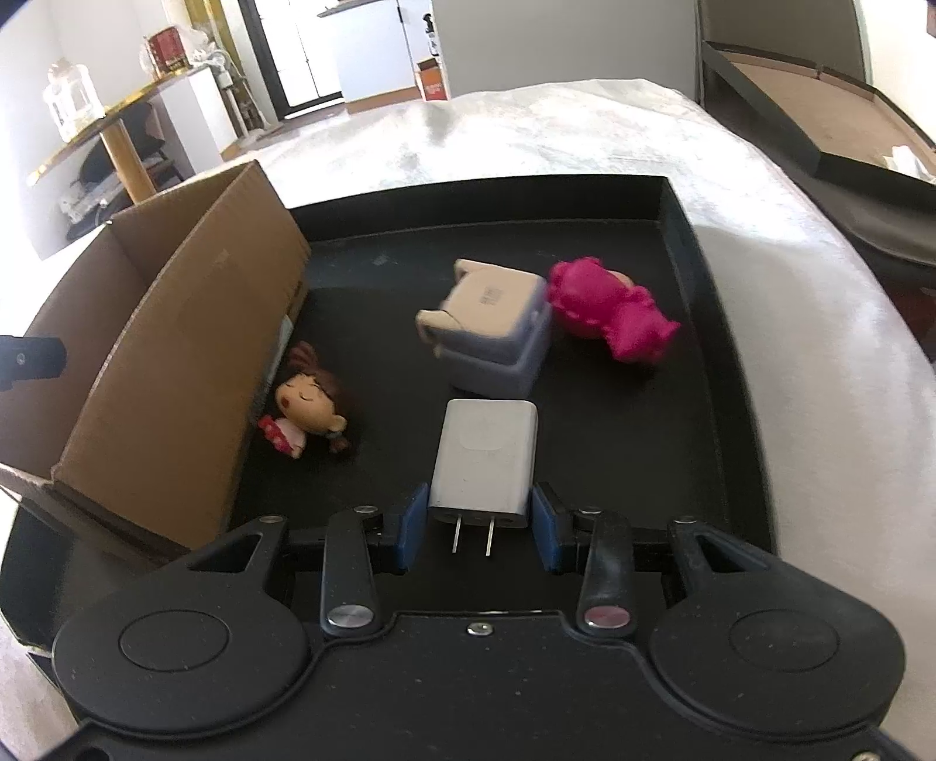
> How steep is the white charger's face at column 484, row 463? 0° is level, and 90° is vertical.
5 degrees
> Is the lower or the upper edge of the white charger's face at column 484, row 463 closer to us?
Lower
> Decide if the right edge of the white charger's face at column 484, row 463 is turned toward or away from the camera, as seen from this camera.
Toward
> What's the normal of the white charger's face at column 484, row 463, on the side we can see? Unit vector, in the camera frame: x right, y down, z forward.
x=-0.16, y=-0.56, z=-0.81
